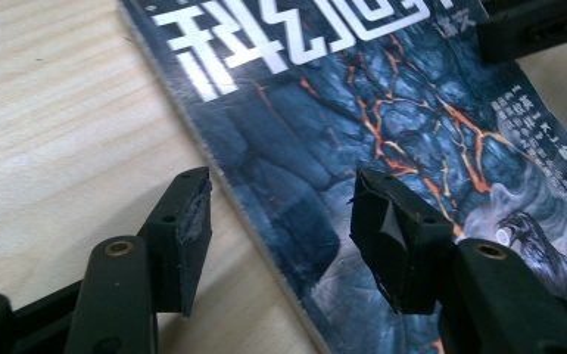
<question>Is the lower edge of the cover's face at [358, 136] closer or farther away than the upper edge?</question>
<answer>closer</answer>
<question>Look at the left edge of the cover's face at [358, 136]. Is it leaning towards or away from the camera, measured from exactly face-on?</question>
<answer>towards the camera</answer>
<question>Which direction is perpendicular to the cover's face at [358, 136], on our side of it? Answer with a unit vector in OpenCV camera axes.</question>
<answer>x=0.36, y=-0.29, z=-0.89</answer>
